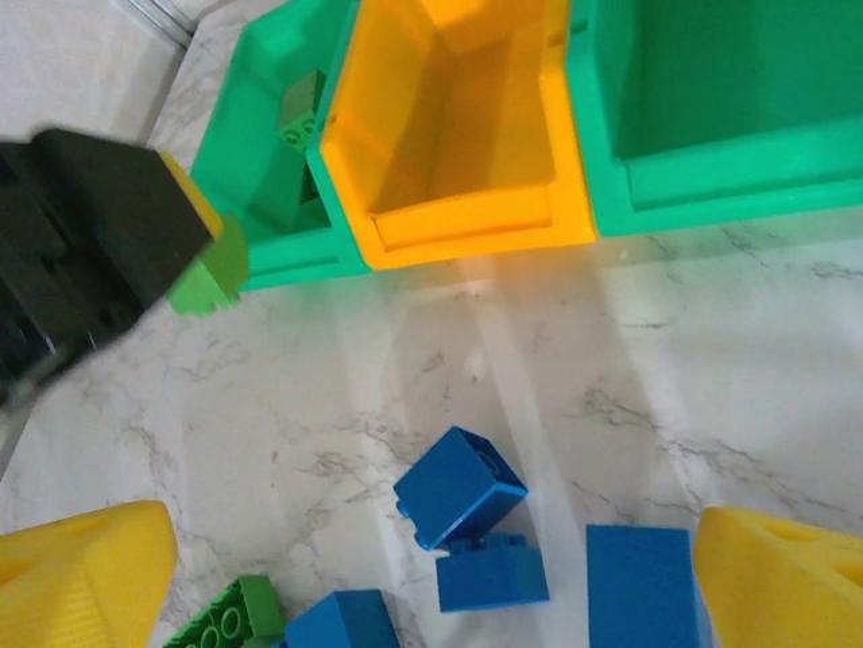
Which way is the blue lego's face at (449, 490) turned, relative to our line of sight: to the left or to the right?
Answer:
Left
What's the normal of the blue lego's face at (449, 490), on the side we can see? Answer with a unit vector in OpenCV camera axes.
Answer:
x=-0.53, y=-0.36, z=-0.77
